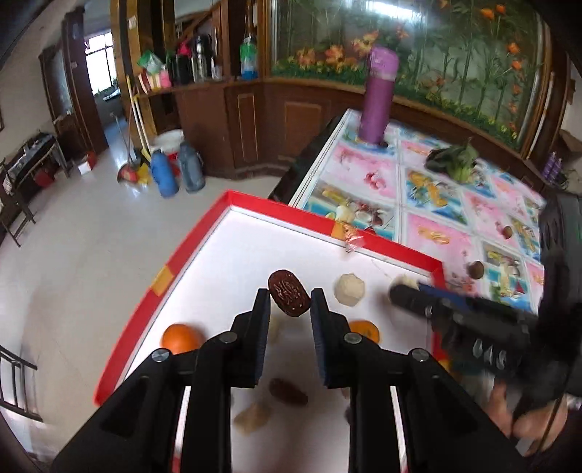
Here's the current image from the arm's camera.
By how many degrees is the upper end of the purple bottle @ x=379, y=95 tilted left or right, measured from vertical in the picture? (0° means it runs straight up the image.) right by 9°
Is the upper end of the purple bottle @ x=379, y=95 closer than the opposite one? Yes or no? yes
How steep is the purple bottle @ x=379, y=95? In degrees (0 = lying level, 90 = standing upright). 85°
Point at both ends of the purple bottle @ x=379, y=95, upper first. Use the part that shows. x=385, y=47 and x=370, y=143
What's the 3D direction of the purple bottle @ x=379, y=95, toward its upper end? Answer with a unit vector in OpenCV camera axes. [0.00, -0.64, -0.76]
